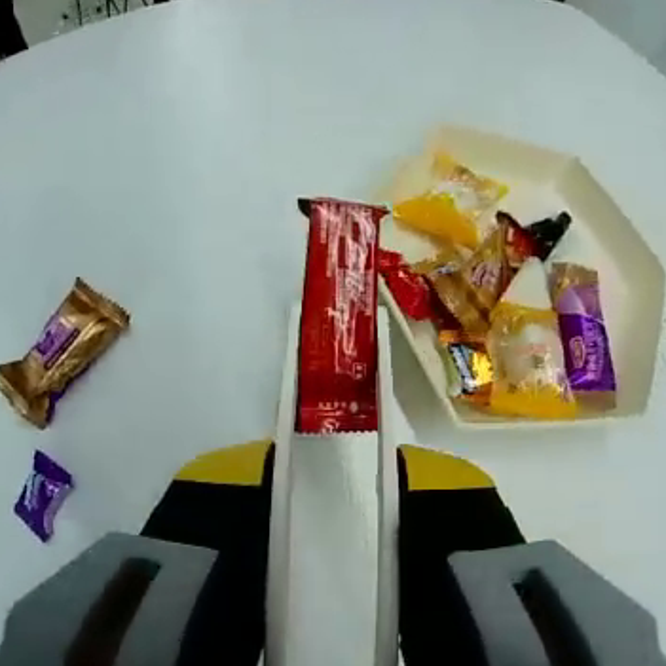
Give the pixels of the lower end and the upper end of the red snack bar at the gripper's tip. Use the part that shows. [330, 434] and [346, 200]
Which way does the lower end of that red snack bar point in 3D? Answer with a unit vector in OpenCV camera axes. [-0.07, 0.96, -0.26]
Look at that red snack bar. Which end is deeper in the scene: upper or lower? Upper.
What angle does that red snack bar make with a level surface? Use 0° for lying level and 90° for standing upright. 8°.
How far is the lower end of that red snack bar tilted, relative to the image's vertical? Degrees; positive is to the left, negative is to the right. 4
